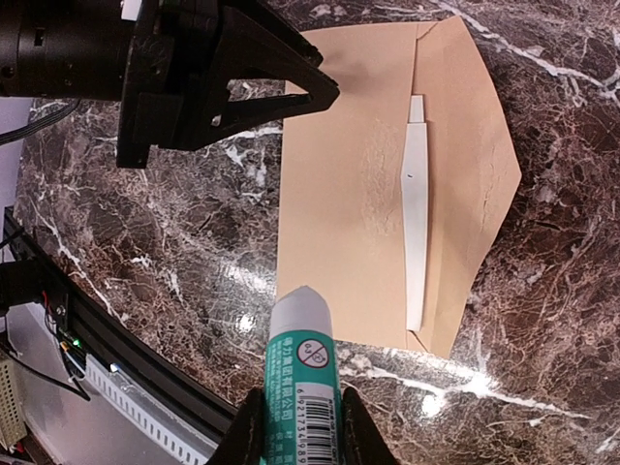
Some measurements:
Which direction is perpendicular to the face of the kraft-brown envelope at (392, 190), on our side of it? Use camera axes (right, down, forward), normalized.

x=-0.39, y=0.04, z=-0.92

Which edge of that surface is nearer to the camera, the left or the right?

The right edge

